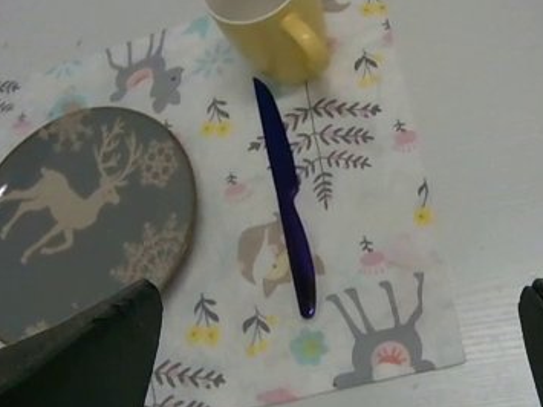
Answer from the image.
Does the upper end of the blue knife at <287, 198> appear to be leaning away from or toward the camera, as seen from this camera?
away from the camera
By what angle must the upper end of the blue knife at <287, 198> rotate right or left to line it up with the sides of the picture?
turn it right by 11°
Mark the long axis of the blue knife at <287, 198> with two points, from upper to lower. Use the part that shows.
<263, 77> and <311, 318>
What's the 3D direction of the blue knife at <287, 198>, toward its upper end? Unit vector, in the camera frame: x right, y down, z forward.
(-0.17, -0.89, 0.42)
